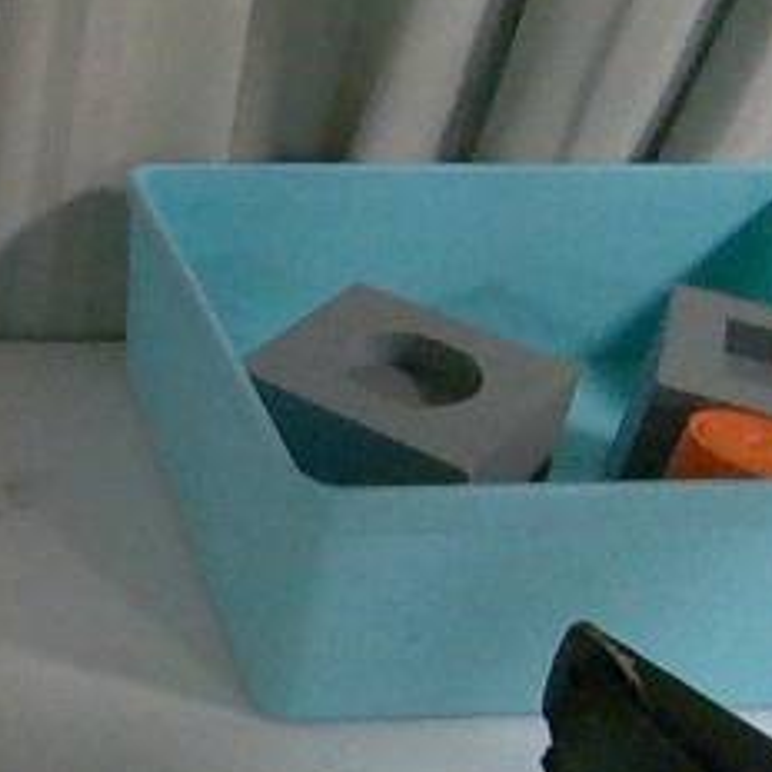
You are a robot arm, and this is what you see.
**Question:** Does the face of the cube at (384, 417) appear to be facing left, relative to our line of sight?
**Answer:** no

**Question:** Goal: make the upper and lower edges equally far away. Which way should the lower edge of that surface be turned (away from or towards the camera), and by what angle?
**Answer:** turn it 56 degrees away from the camera

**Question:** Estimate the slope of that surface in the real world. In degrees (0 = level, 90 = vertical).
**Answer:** 2 degrees

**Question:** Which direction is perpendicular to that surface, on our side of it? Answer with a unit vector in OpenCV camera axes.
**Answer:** (0.23, -0.82, -0.53)

